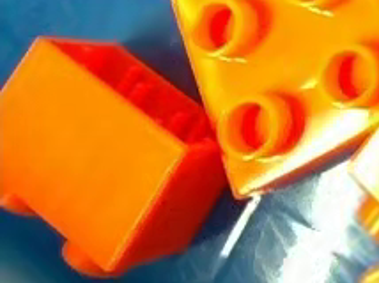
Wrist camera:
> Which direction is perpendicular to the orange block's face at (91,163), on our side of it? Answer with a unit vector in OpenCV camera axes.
[-0.59, 0.02, -0.81]
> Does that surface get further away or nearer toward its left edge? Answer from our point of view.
further away
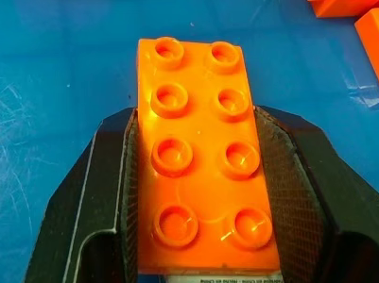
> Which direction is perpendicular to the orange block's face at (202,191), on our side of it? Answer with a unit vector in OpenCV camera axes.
[0.20, -0.42, -0.89]
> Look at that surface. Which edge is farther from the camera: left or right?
right
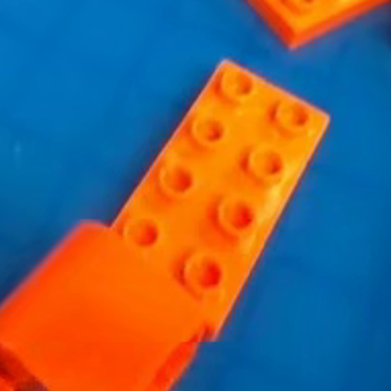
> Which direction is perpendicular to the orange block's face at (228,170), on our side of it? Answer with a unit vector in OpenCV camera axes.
[0.17, -0.48, -0.86]
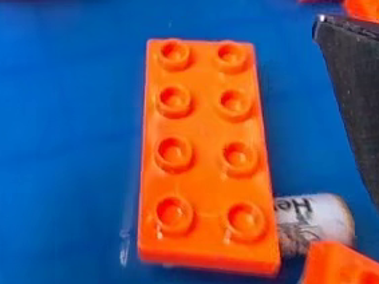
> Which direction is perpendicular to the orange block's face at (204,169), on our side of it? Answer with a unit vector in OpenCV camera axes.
[0.16, -0.38, -0.91]
